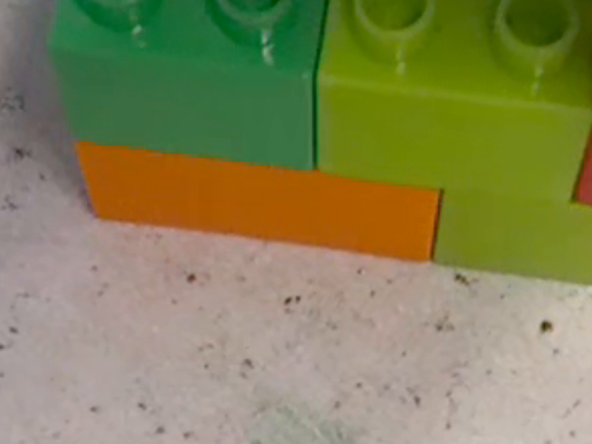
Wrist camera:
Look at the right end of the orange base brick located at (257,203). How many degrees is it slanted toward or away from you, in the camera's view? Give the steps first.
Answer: Ends: right (437,228); left (75,178)
Axis, left to right (right, down, forward): x=0.99, y=0.13, z=-0.09
Result: Toward by 7 deg
